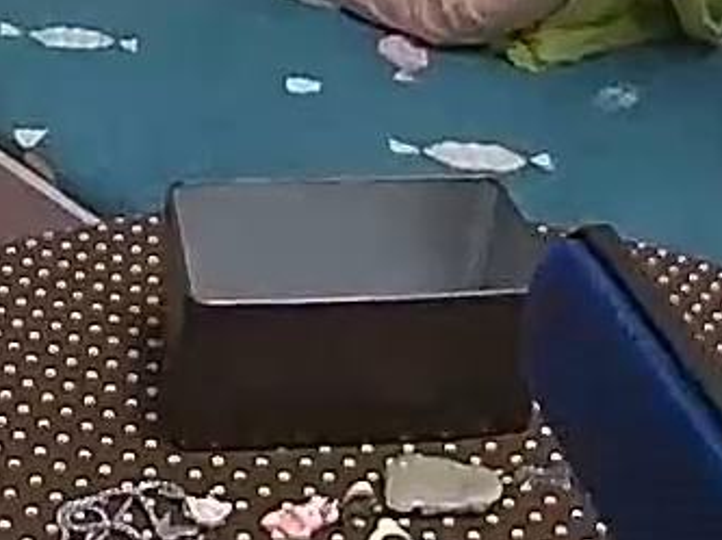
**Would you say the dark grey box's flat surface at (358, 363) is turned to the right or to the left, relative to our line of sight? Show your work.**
Normal (right, down, forward): x=0.22, y=0.51, z=-0.83
Result: to the right

